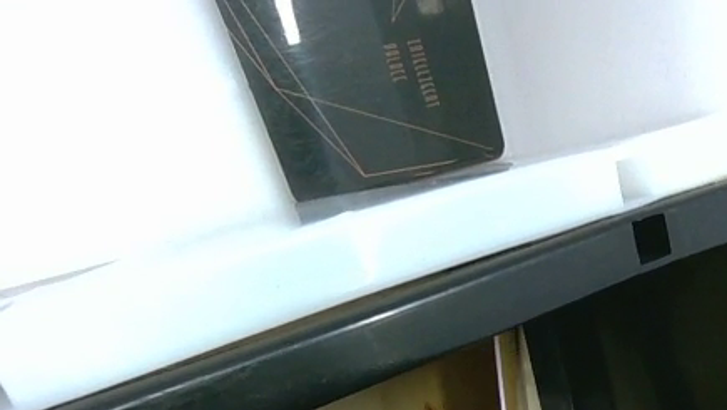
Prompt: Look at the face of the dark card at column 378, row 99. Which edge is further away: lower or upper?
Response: The upper edge

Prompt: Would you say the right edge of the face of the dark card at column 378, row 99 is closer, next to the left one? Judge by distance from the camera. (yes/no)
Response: No

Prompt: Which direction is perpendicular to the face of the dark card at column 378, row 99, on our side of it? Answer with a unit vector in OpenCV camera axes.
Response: [0.27, -0.09, -0.96]

